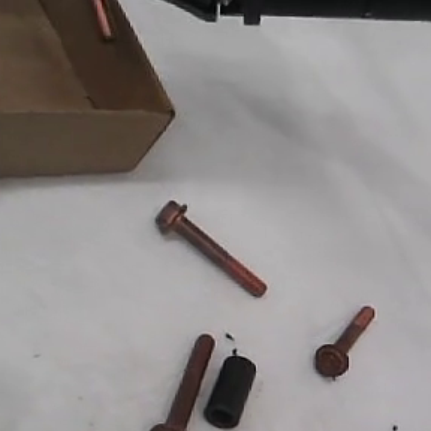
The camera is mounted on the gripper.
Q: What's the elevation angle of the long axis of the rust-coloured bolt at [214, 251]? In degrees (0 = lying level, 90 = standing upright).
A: 3 degrees
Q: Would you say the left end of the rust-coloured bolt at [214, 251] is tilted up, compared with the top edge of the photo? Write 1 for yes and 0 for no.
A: 1
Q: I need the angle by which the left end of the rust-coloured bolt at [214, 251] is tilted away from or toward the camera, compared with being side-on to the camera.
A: Toward by 10 degrees
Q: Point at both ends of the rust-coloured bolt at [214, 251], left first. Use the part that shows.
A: [162, 209] and [264, 293]
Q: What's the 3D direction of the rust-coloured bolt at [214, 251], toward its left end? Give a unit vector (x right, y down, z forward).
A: x=-0.76, y=-0.64, z=-0.14
